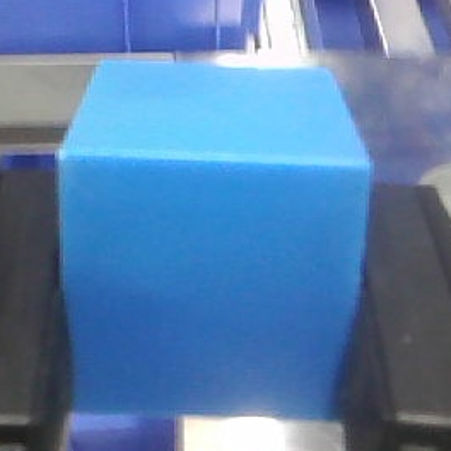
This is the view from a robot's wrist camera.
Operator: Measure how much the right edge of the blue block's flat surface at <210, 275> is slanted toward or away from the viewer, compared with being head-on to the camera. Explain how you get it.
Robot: Normal (right, down, forward): x=0.00, y=0.66, z=-0.75
Result: 1 deg toward the viewer
